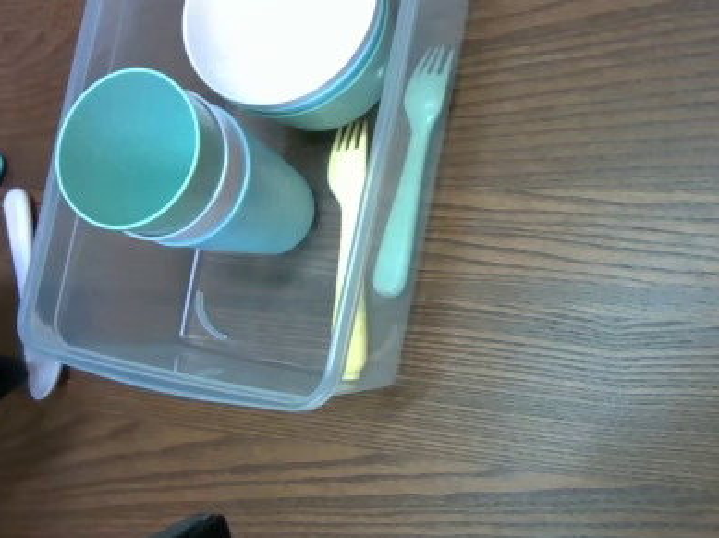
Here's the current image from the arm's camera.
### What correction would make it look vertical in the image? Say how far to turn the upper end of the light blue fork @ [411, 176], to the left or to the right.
turn it 11 degrees left

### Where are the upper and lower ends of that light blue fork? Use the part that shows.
[436, 44] and [389, 297]

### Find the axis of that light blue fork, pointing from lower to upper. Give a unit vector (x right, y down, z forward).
[0.19, -0.98, 0.05]

